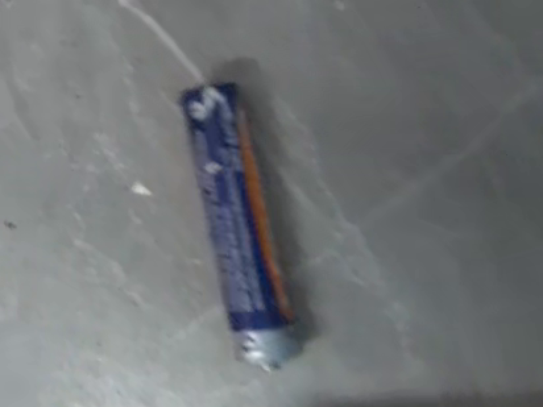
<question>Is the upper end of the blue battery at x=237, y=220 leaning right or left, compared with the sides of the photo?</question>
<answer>Left.</answer>
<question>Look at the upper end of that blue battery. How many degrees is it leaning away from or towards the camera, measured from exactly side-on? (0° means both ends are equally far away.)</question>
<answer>Away by 2 degrees.</answer>
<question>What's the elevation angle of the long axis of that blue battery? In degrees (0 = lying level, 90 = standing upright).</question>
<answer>2 degrees.</answer>
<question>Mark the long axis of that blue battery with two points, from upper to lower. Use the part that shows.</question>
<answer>x=207, y=83 and x=270, y=368</answer>
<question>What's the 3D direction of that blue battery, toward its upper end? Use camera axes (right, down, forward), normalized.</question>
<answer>(-0.19, -0.98, 0.05)</answer>
